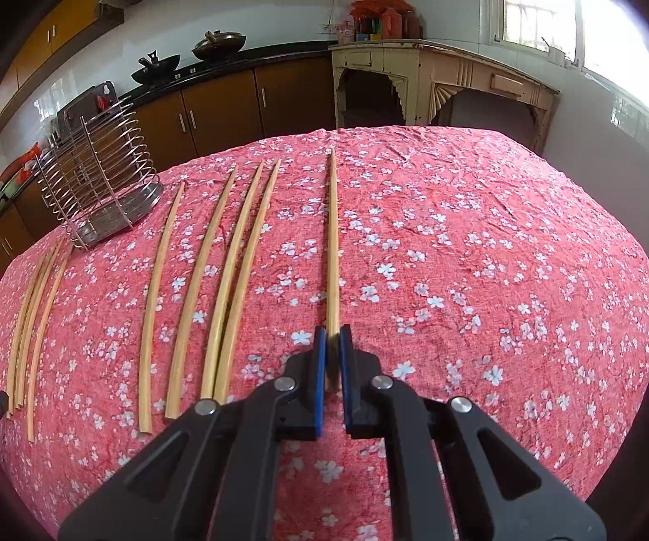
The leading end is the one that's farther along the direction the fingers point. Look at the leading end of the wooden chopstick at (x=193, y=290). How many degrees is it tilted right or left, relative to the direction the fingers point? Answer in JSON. {"direction": "left", "degrees": 8}
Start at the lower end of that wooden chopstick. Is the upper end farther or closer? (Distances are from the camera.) farther
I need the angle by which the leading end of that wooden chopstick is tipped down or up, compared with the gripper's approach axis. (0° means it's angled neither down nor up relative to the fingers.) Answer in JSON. {"direction": "up", "degrees": 34}
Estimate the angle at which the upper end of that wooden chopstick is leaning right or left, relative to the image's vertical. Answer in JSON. {"direction": "right", "degrees": 15}
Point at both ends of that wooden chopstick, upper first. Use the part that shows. (x=237, y=167) and (x=171, y=419)
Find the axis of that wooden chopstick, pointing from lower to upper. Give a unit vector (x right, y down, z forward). x=-0.09, y=-0.74, z=0.66
